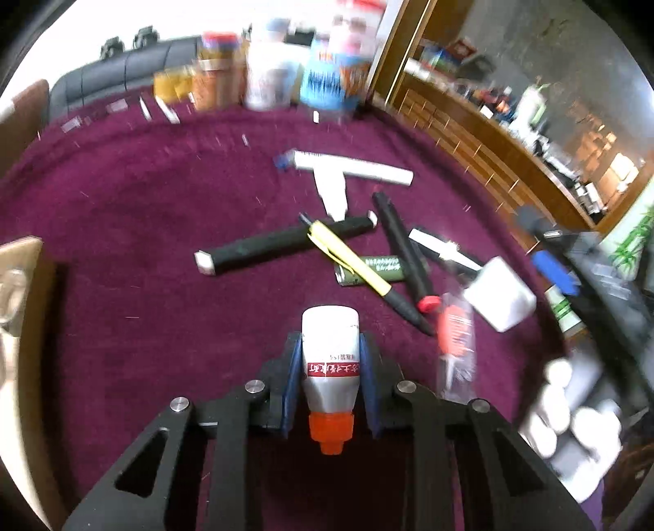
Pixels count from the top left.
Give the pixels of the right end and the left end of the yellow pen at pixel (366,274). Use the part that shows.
(433,335) and (298,216)
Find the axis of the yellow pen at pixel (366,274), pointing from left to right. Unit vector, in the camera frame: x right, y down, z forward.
(0.76, 0.65, 0.01)
